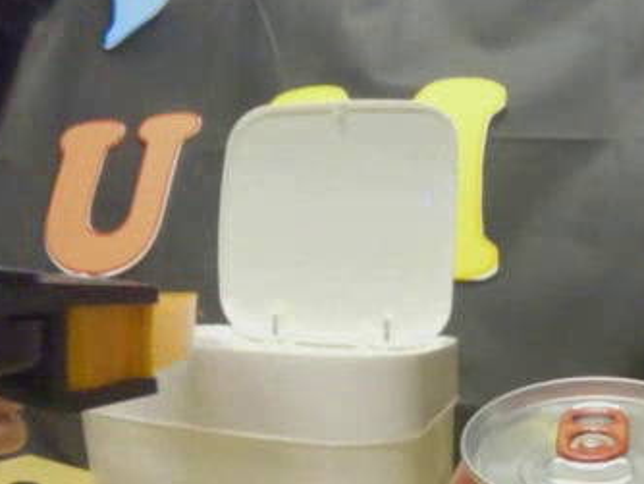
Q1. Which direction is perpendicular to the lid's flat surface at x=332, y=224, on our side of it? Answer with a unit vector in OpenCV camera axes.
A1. x=-0.34, y=-0.02, z=-0.94

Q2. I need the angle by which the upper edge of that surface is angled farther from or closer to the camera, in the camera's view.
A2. 3° farther

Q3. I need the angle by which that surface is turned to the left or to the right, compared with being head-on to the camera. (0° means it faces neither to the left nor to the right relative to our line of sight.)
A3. 19° left

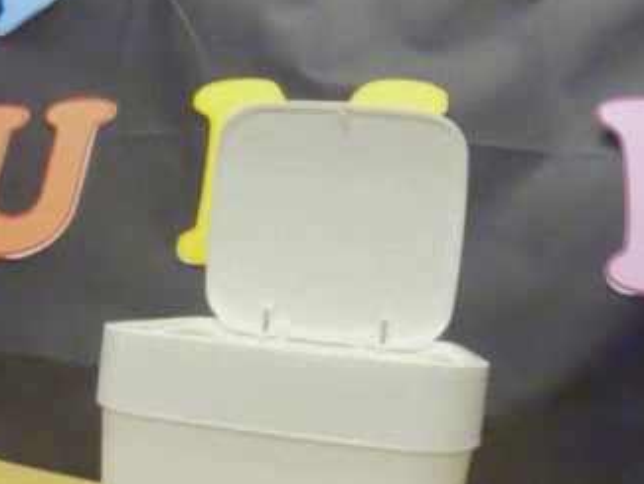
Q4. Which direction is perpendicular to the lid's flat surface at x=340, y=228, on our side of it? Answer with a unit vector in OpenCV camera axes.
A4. x=-0.12, y=-0.01, z=-0.99

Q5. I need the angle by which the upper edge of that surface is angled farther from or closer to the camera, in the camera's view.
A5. 2° farther

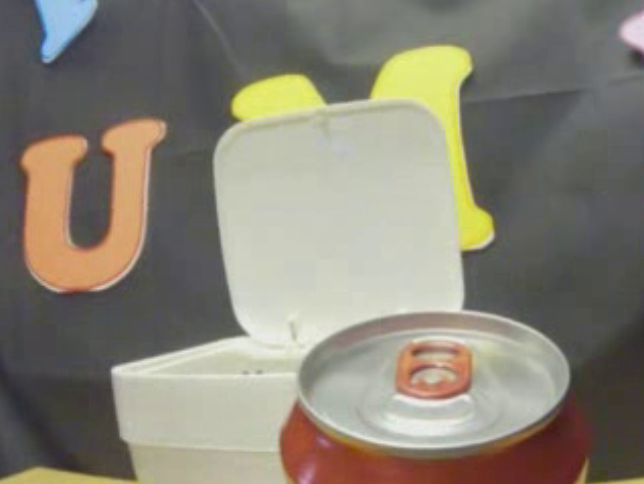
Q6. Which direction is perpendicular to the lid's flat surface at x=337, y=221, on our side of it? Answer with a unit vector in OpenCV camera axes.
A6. x=-0.31, y=0.10, z=-0.95

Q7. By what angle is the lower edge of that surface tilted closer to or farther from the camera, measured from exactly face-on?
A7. 4° farther

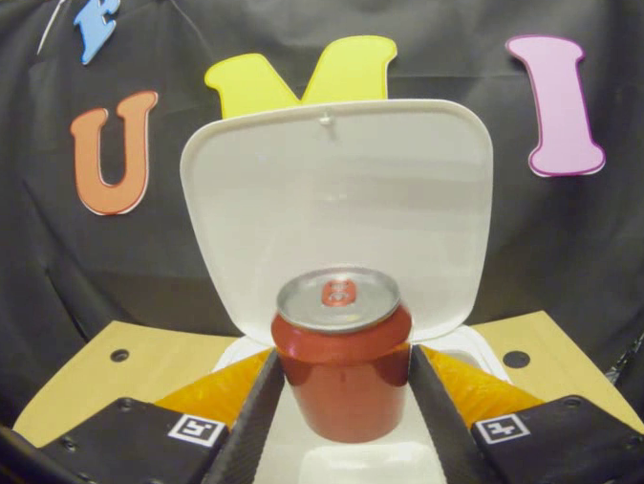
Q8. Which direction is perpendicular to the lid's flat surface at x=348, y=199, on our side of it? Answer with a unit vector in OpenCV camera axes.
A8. x=-0.06, y=0.47, z=-0.88

